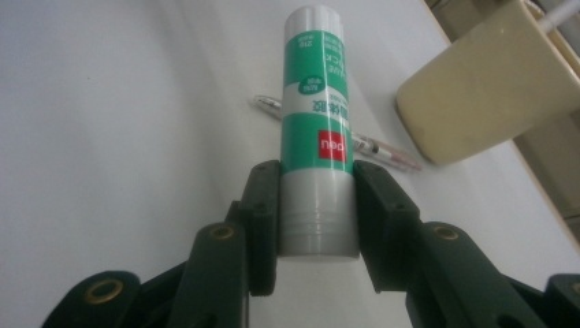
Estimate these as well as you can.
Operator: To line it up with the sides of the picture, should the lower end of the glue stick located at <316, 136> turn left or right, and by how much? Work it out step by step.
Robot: Ends: lower <318, 259>; upper <313, 5>
Result: turn it left by 1 deg
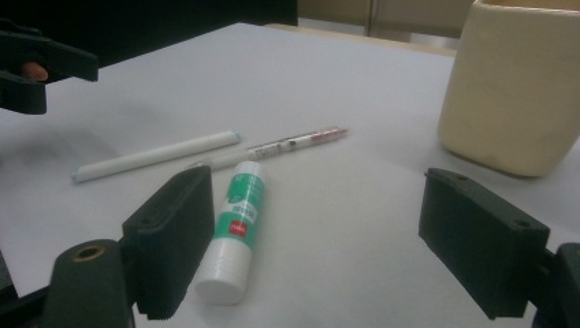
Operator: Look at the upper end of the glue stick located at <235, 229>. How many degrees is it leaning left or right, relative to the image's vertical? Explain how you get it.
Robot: Ends: upper <252, 161>; lower <216, 304>
Result: right by 14 deg
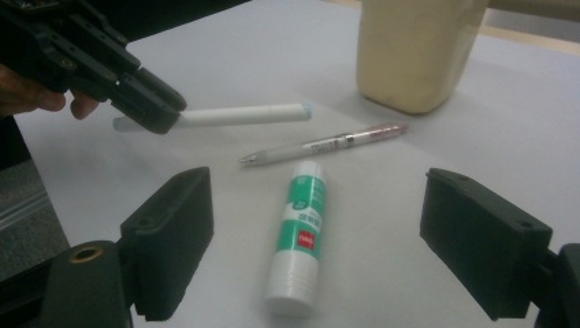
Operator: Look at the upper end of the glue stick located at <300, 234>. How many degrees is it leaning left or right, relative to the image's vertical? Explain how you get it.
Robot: Ends: upper <313, 162>; lower <285, 315>
Result: right by 10 deg
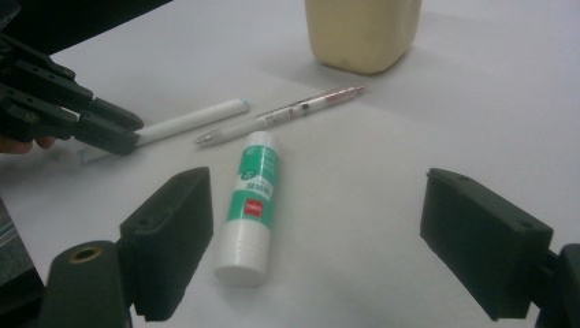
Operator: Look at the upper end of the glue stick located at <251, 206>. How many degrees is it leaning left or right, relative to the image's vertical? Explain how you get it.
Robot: Ends: upper <263, 131>; lower <238, 286>
Result: right by 9 deg
